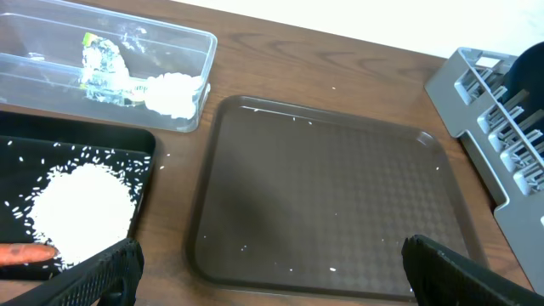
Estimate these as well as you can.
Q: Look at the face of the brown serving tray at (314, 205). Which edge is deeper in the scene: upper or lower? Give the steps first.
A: Normal (right, down, forward): [0.19, -0.58, -0.79]
Result: upper
